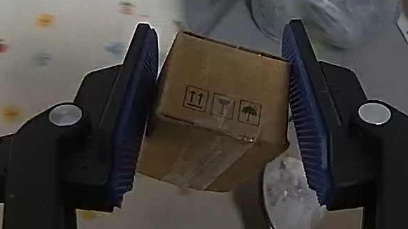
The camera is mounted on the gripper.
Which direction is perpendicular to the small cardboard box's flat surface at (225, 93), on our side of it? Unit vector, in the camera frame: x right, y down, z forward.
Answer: (0.18, -0.30, -0.94)
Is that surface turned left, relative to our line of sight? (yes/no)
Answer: No.
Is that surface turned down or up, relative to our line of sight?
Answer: Up.
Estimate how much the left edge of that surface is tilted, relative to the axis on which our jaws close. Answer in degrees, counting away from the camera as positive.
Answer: -11
